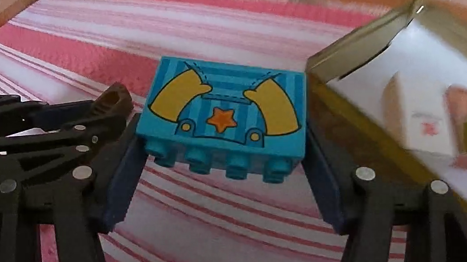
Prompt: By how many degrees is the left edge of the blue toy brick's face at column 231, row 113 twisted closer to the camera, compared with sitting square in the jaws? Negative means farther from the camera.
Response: -2

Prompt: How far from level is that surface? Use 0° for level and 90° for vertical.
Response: 15°

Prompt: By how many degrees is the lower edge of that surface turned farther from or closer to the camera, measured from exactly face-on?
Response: 26° closer to the camera

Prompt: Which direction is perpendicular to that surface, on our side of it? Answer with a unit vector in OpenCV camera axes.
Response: (0.00, -0.39, -0.92)

